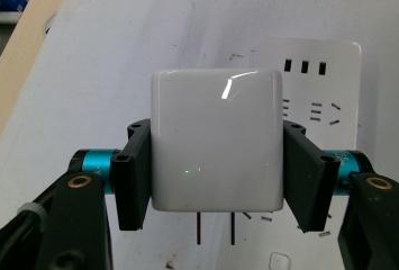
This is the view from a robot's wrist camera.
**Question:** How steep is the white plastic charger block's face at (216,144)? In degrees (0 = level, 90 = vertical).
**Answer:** 22 degrees.

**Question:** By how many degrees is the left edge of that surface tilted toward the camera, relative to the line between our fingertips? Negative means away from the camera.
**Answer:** -3

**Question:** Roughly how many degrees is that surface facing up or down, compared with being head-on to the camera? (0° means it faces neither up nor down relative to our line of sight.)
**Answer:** 4 degrees down.

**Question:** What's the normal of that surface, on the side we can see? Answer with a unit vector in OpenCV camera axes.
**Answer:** [-0.03, 0.02, -1.00]

